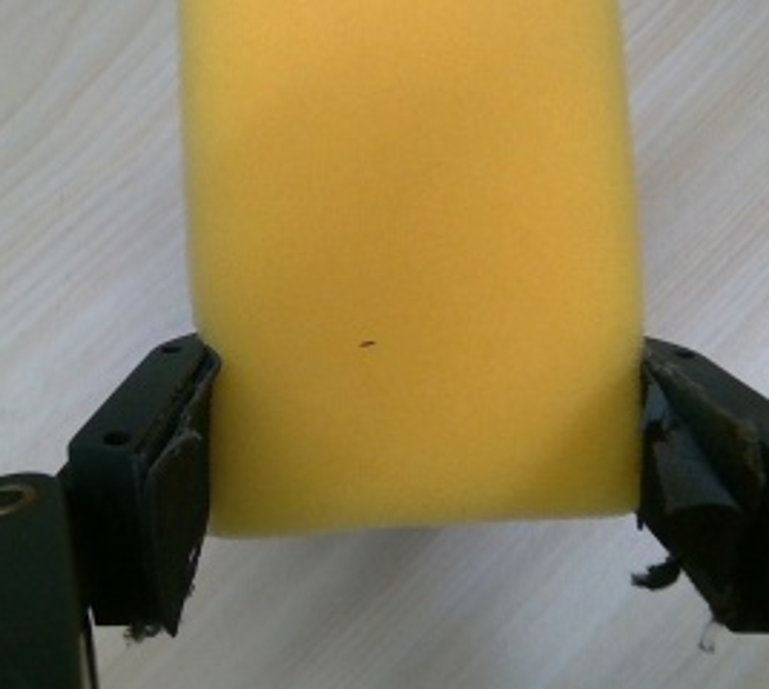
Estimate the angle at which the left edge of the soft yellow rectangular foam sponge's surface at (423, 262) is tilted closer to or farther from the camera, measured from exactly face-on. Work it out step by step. Normal (right, down, forward): [-0.01, -0.01, -1.00]
Result: Closer by 3°
